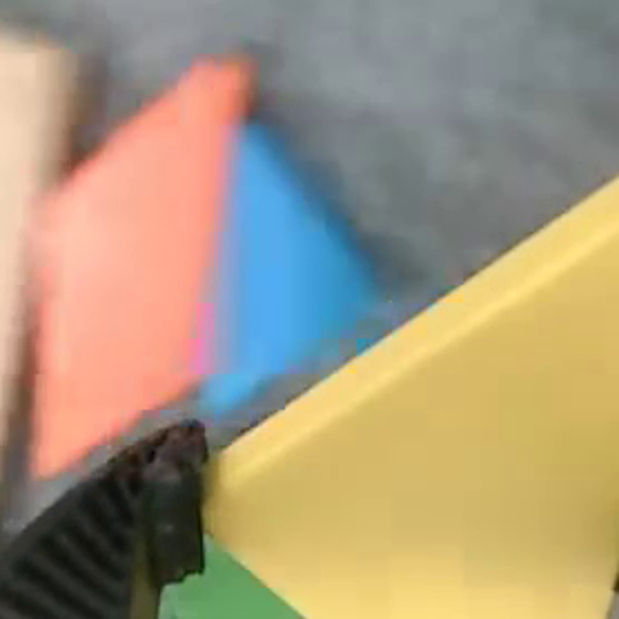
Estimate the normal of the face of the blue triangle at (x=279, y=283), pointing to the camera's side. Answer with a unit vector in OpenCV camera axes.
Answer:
x=-0.04, y=0.37, z=-0.93
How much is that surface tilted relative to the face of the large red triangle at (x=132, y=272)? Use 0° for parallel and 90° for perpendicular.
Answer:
2°.
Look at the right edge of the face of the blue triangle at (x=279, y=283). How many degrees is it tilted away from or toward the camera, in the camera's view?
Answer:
4° toward the camera.
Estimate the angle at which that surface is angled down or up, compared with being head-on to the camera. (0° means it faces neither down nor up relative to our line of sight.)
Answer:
20° down.
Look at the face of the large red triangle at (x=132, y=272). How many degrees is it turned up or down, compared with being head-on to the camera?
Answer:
22° down.
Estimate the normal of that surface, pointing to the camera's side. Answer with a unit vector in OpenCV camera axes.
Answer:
x=-0.06, y=0.39, z=-0.92
